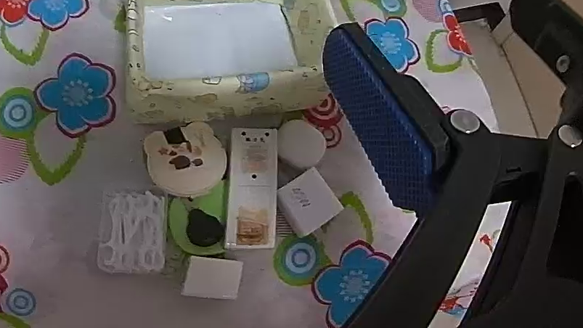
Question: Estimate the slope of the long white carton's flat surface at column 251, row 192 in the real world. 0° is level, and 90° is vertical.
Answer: 1°

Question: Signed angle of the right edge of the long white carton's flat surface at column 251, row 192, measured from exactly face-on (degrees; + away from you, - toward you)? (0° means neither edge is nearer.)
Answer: 13

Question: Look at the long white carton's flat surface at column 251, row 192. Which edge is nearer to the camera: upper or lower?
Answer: lower

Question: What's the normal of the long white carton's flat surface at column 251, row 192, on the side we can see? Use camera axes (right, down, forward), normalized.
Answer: (0.28, -0.29, -0.91)

